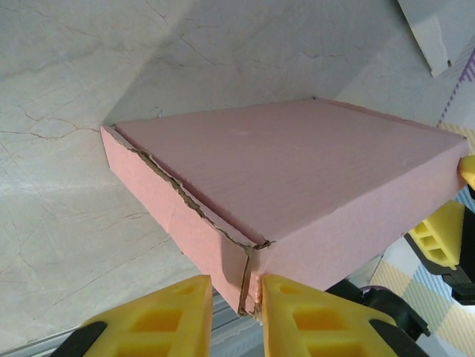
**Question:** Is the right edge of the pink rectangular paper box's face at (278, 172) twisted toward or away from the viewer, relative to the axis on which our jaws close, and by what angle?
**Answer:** 3° away from the viewer

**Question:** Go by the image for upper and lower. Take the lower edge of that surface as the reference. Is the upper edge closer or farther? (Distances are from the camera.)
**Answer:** Farther

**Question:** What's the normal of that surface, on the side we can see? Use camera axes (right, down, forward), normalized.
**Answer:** x=0.05, y=-0.88, z=-0.47

